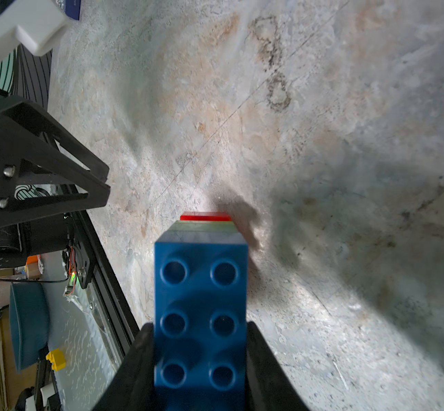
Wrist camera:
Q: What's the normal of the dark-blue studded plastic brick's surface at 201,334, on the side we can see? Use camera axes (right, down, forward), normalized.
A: x=0.06, y=-0.02, z=-1.00
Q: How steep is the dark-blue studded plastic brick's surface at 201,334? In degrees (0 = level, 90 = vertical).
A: 43°
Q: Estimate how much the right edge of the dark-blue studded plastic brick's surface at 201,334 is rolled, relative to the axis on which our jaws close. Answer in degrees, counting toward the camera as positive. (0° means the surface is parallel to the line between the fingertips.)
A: 3
